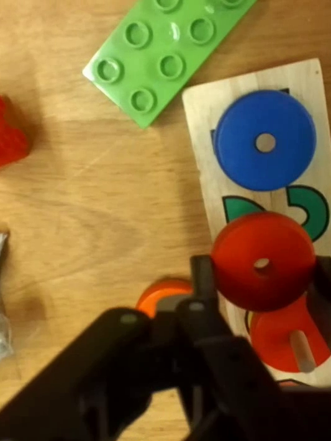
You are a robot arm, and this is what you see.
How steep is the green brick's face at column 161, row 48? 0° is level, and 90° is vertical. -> 2 degrees
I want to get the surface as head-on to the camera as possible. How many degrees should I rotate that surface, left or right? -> turn it 4 degrees right
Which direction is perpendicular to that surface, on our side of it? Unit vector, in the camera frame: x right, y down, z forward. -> (-0.06, 0.25, -0.97)
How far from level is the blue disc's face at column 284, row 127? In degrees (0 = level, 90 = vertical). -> 1 degree
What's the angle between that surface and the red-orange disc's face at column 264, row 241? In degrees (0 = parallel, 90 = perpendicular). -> 9 degrees
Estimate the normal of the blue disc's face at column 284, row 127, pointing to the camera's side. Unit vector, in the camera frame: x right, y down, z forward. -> (-0.09, 0.24, -0.97)
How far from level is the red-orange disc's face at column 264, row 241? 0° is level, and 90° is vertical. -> 10 degrees
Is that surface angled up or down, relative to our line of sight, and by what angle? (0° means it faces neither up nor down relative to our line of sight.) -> 8 degrees down
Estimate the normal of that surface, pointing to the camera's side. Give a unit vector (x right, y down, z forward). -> (-0.07, 0.09, -0.99)
